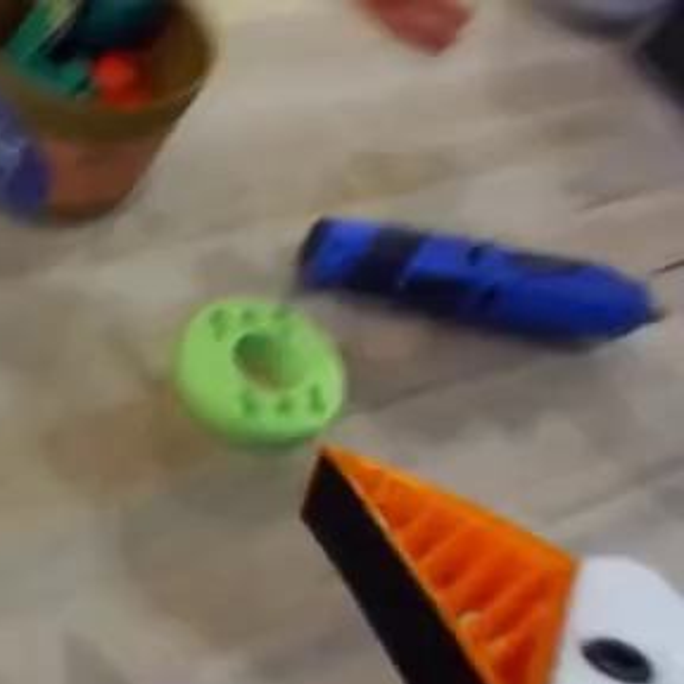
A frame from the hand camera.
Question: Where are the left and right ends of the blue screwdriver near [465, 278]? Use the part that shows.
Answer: [302, 244] and [659, 318]

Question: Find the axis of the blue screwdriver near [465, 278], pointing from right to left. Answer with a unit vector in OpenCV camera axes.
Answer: x=-0.87, y=-0.21, z=-0.45

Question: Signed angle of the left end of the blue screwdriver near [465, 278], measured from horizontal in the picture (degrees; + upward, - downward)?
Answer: 12

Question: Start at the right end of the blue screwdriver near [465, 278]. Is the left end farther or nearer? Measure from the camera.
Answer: Nearer

